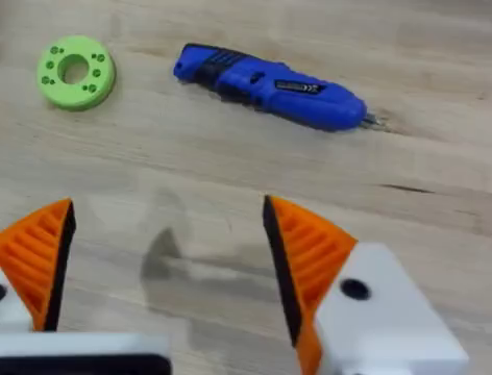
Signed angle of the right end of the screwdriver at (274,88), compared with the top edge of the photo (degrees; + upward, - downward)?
-19
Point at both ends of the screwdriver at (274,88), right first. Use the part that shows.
(379,125) and (178,55)
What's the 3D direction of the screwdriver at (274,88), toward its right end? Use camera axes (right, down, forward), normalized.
[0.93, 0.38, 0.02]
